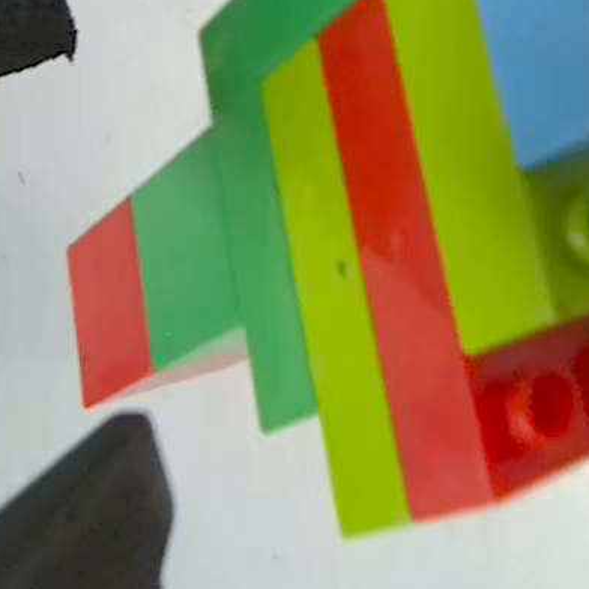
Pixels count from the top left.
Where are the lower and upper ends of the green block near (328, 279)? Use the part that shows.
(378, 534) and (284, 49)

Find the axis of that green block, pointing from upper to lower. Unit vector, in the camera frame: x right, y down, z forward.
(0.24, 0.97, -0.10)

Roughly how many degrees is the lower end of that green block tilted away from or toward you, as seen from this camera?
toward by 6 degrees

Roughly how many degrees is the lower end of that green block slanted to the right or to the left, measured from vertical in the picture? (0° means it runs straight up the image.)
right by 11 degrees

